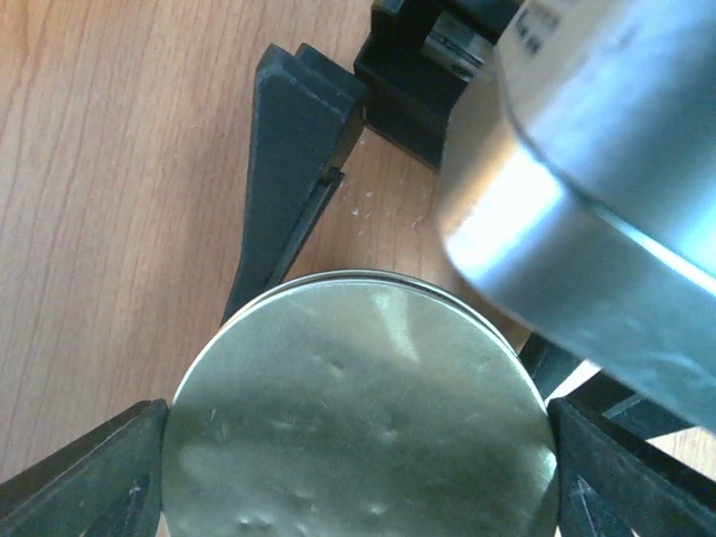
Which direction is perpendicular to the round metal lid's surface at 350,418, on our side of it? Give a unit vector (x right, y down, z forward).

[-0.02, -0.05, -1.00]

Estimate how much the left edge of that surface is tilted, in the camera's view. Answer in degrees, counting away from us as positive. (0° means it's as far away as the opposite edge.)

2

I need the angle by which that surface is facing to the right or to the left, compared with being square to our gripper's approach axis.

to the left by 1°

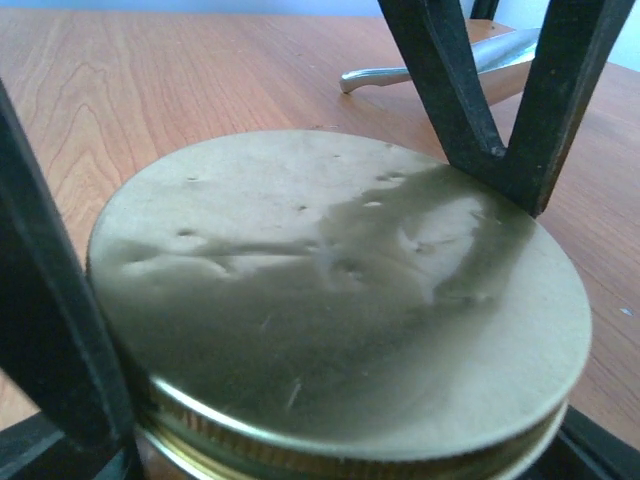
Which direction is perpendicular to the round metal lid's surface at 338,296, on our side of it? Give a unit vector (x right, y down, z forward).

[0.12, -0.77, -0.62]

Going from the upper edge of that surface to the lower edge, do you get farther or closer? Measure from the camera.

closer

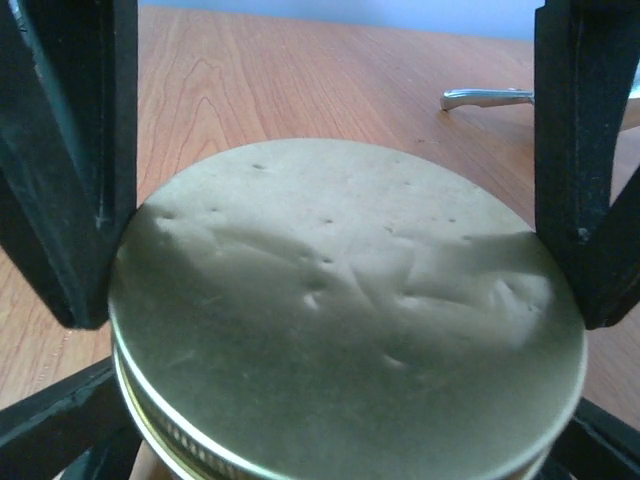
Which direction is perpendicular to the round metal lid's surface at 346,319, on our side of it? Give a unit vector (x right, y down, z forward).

[0.09, -0.70, -0.70]

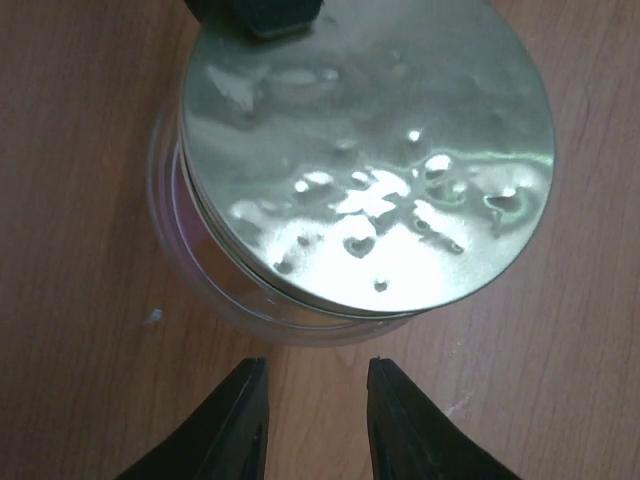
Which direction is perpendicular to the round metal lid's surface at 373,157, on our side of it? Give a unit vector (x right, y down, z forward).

[0.08, -0.09, -0.99]

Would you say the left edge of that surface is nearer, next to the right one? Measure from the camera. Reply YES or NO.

YES

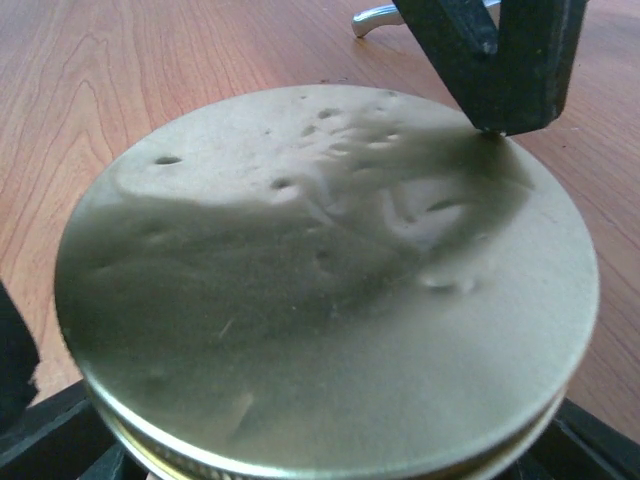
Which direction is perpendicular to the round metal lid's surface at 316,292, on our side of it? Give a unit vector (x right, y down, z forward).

[-0.04, -0.64, -0.77]

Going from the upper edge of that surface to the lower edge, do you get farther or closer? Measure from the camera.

closer

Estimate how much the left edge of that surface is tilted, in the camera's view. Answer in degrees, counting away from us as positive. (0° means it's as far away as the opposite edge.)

3

